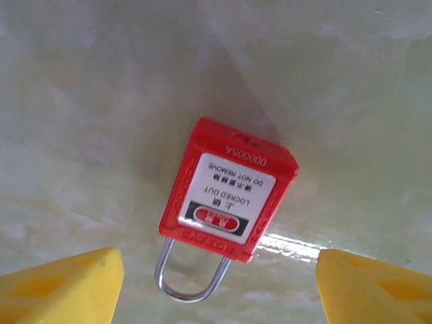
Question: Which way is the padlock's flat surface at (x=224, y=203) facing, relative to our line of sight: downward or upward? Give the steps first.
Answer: Normal (right, down, forward): [-0.04, 0.36, -0.93]
Result: Downward

